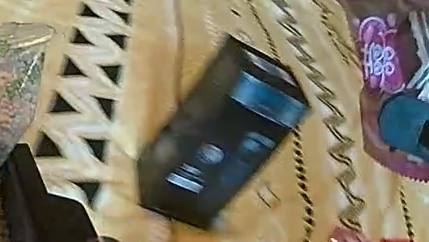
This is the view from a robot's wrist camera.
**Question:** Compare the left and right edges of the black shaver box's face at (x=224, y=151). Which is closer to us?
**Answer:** the left edge

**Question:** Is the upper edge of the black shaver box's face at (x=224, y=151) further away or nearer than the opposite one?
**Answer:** nearer

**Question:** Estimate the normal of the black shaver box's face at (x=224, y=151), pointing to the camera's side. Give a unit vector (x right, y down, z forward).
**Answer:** x=0.24, y=0.61, z=-0.75

